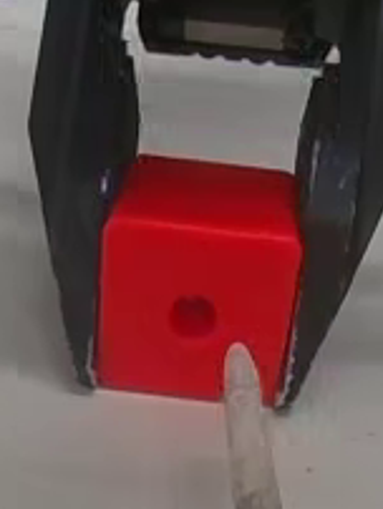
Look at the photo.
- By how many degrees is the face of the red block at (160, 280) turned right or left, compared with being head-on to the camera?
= 7 degrees left
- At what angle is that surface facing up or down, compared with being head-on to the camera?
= 23 degrees down
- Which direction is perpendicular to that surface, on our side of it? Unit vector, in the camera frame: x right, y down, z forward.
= (-0.08, 0.36, -0.93)
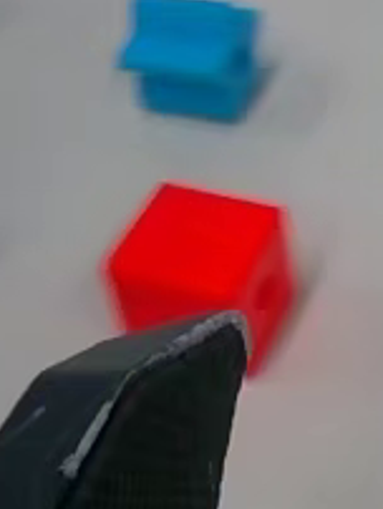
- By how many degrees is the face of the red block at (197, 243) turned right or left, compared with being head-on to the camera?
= 11 degrees left
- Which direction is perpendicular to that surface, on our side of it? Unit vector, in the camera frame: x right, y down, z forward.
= (-0.14, -0.66, -0.73)
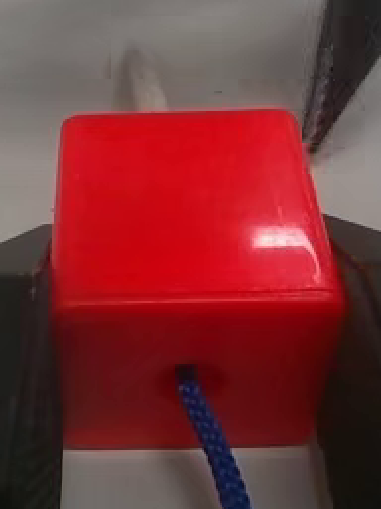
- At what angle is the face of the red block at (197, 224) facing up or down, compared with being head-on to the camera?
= 43 degrees up
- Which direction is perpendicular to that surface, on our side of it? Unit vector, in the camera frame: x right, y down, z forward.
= (0.02, -0.65, -0.76)
